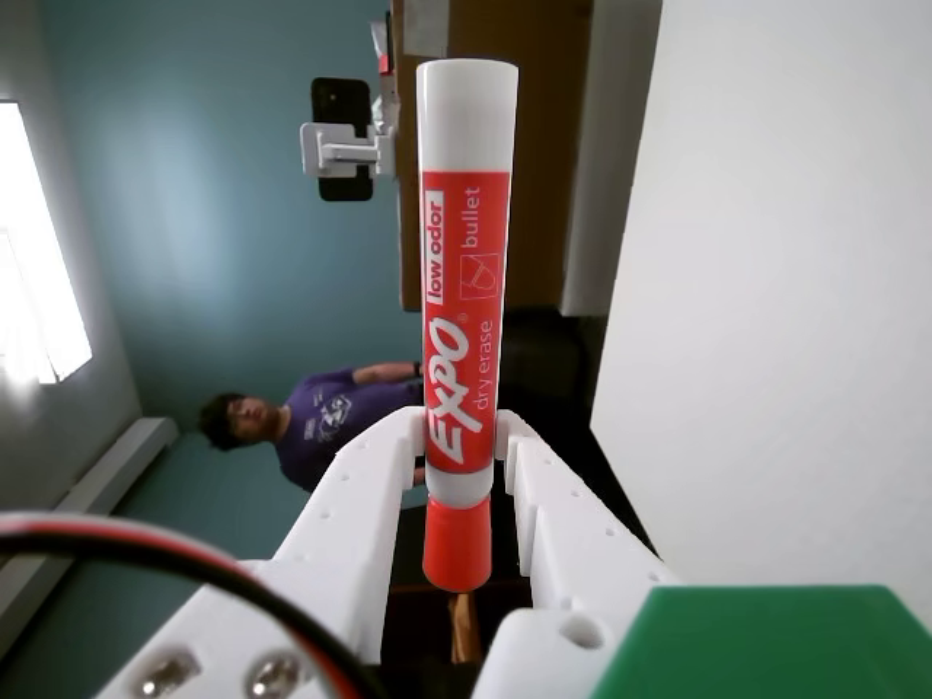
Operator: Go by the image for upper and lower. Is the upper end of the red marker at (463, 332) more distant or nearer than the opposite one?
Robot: Nearer
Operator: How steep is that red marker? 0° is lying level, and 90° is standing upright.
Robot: 2°
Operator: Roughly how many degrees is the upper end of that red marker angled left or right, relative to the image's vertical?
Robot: 1° right
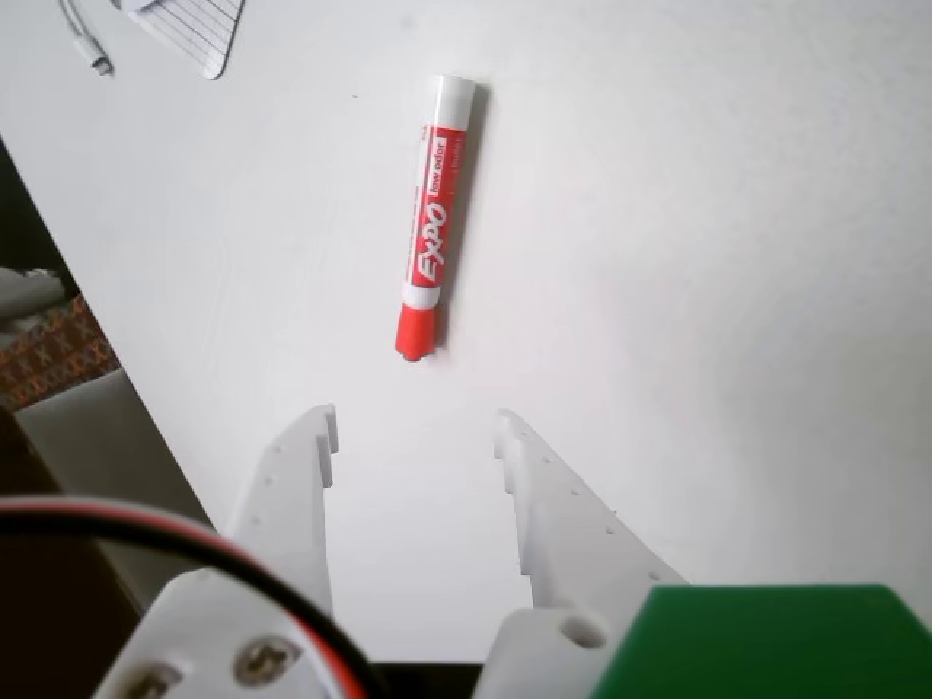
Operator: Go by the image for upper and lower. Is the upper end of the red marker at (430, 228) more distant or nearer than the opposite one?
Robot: Nearer
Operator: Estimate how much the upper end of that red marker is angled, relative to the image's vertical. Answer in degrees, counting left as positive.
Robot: -8
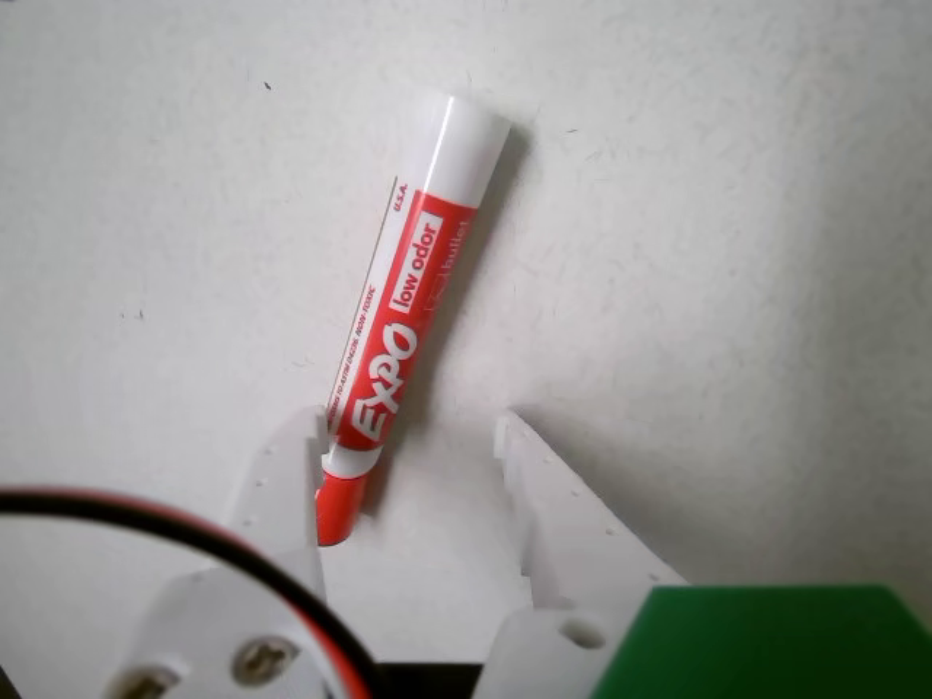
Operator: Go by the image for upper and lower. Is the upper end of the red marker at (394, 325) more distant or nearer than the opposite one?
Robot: Nearer
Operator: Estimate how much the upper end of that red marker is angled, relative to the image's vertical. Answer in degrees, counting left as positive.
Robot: -18
